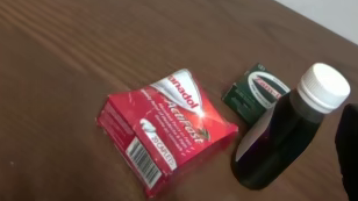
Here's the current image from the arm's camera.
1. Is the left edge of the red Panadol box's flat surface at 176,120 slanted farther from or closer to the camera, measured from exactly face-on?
closer to the camera
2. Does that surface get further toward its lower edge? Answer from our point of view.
no
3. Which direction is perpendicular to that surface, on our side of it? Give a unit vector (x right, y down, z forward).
[0.43, -0.60, -0.68]
